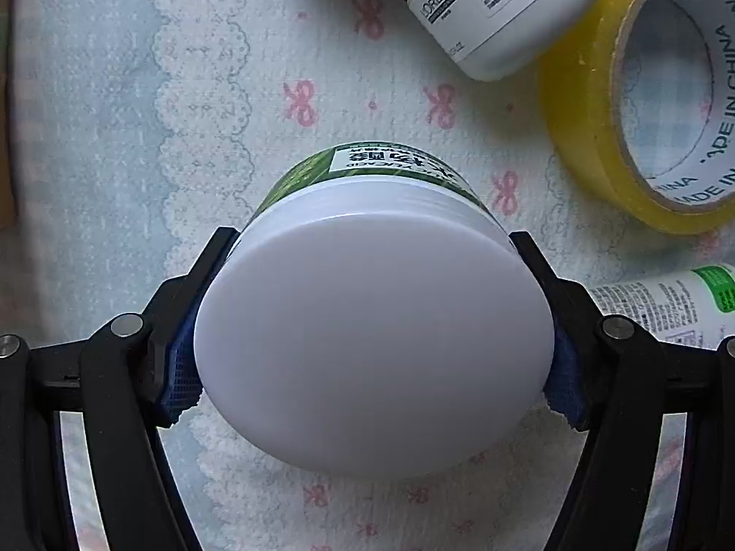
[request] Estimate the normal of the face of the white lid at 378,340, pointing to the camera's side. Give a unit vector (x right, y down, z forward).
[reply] (0.01, 0.36, -0.93)
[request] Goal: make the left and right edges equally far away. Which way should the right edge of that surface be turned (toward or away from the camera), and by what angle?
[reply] Turn it toward the camera by 2°
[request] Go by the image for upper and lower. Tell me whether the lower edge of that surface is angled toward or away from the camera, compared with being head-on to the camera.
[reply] Away
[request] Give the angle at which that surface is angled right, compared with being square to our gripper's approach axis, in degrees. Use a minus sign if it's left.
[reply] 1
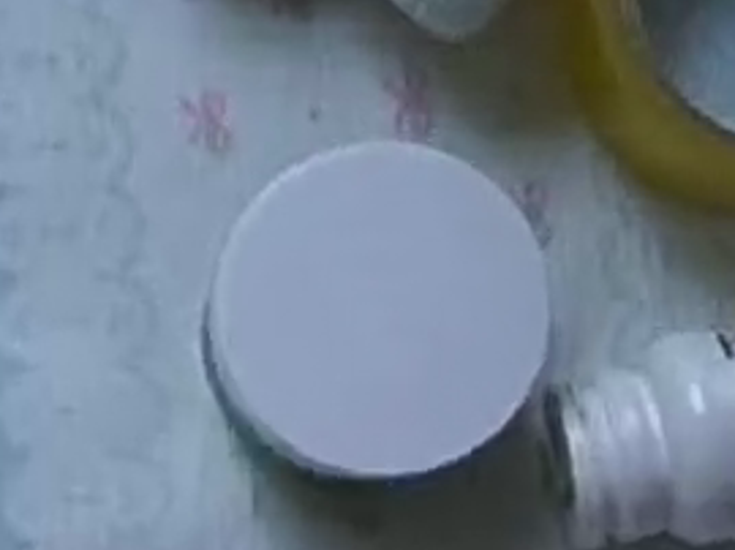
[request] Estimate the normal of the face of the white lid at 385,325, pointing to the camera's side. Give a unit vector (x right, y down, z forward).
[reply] (0.12, -0.12, -0.99)
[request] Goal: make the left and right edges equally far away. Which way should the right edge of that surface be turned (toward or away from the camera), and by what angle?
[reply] Turn it toward the camera by 8°
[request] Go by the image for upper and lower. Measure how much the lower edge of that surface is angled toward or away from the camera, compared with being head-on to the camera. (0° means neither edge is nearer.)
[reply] Toward by 5°
